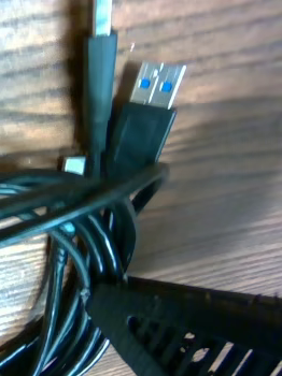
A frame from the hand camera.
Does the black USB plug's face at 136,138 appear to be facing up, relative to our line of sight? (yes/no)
No
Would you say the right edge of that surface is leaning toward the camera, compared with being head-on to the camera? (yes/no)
No
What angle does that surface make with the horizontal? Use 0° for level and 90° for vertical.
32°
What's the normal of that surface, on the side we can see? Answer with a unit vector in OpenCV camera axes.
[0.19, 0.28, -0.94]
